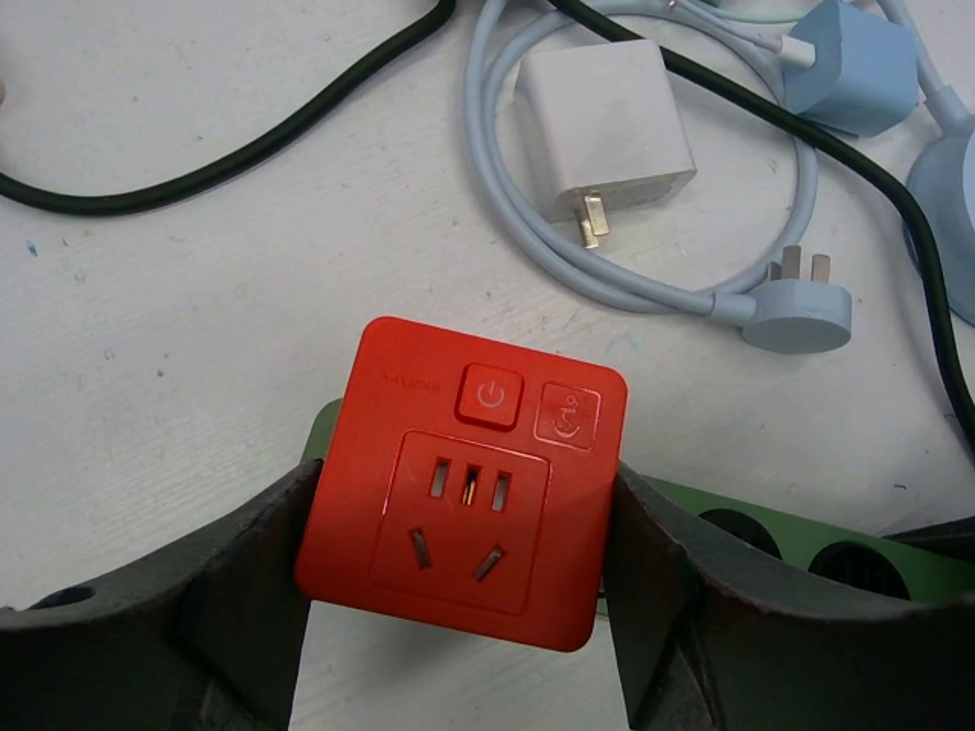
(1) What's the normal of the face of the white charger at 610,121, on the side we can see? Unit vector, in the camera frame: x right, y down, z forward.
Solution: [0.10, -0.16, -0.98]
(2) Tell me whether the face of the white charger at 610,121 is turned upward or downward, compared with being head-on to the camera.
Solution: up
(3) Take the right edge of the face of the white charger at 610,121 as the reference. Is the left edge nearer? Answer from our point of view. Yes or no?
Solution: yes
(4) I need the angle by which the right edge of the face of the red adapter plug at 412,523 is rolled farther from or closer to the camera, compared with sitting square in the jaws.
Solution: farther by 5°
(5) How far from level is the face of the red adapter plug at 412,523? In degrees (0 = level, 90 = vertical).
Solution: 6°
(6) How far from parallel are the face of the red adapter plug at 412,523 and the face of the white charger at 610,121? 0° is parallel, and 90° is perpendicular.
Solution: 7°
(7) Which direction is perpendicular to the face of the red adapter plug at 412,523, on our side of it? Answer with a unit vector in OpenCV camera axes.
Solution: [0.08, -0.28, -0.96]
